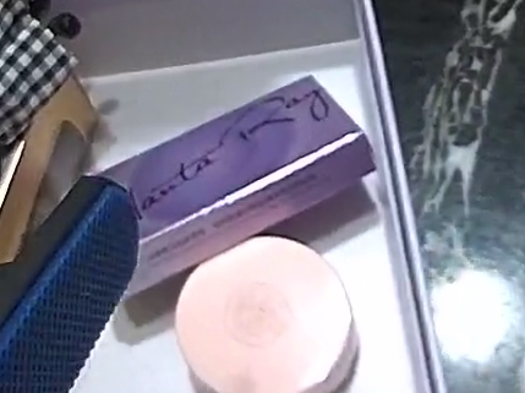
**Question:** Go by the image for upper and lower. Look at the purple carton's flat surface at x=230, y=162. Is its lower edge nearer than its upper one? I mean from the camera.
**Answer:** yes

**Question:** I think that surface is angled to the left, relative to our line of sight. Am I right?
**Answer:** yes

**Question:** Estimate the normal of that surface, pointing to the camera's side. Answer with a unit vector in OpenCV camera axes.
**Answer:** [-0.37, -0.73, -0.57]

